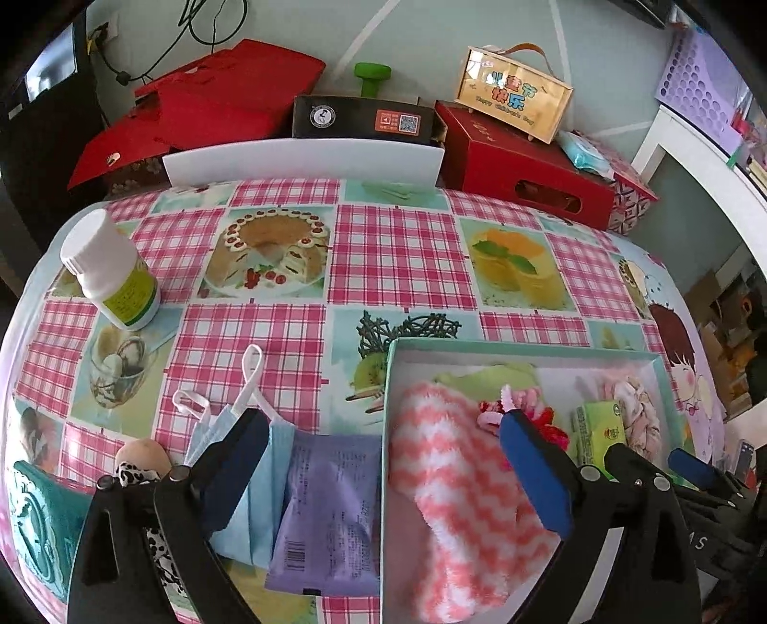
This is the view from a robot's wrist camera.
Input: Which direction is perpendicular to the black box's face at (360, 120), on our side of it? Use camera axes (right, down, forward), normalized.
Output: x=0.19, y=0.59, z=-0.79
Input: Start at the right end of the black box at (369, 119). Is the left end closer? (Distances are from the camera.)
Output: Yes.
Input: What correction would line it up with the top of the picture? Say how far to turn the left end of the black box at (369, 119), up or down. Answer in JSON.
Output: {"turn": "down", "degrees": 6}
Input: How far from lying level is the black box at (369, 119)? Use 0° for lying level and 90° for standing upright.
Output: 5°.
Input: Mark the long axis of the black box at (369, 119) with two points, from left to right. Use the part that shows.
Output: (292, 116) and (445, 132)
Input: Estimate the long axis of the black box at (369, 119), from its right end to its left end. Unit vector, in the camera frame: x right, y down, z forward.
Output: x=-0.97, y=0.00, z=-0.23
